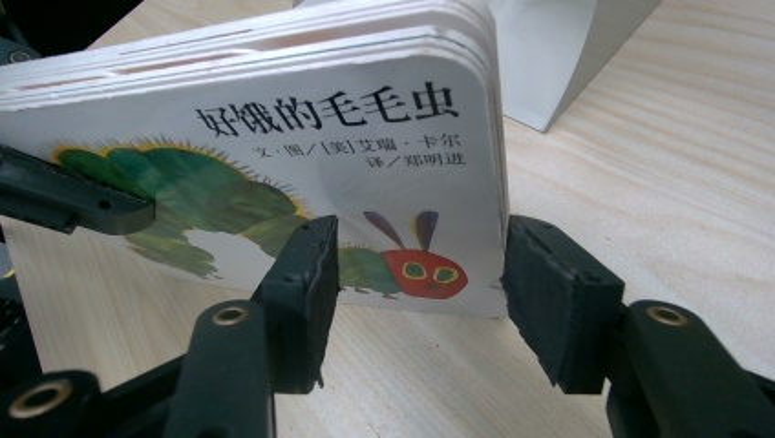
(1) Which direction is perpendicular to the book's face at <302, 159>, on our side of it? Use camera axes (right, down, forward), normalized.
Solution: x=-0.20, y=0.81, z=-0.55
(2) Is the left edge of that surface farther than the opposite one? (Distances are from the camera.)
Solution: Yes.
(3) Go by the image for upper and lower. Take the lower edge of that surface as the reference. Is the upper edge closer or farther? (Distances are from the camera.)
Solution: Closer.
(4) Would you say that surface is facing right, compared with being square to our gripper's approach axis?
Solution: No.
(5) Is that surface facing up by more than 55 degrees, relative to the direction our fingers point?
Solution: No.
